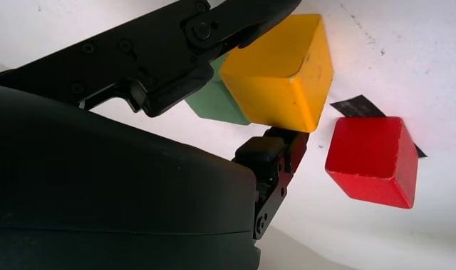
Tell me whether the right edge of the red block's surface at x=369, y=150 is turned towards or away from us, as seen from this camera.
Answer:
Towards
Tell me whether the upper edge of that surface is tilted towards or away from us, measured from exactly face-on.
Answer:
Away
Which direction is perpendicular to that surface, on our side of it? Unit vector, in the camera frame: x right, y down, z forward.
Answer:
[-0.62, -0.53, -0.58]
